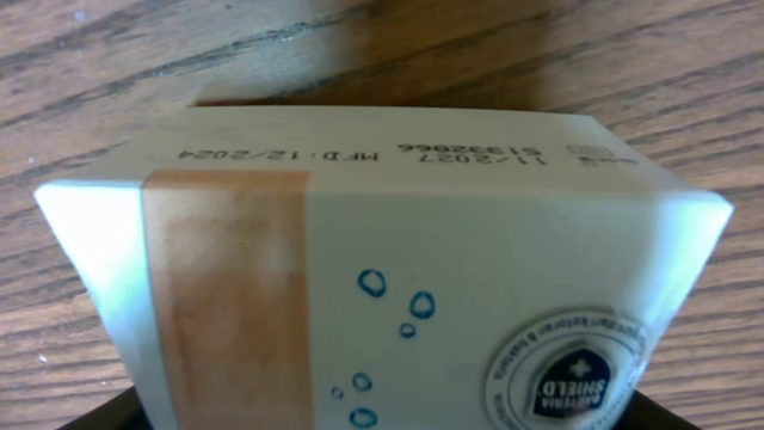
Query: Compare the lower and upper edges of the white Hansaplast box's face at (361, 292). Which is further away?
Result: the lower edge
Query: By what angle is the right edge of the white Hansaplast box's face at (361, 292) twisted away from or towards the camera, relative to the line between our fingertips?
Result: towards the camera by 2 deg
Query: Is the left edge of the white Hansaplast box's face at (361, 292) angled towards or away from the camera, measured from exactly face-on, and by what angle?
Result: away from the camera by 5 deg
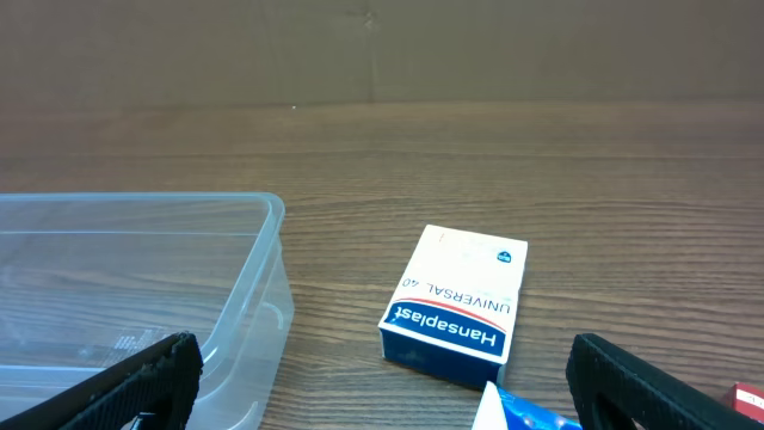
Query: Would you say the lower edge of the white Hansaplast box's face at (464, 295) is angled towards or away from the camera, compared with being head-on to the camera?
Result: towards the camera
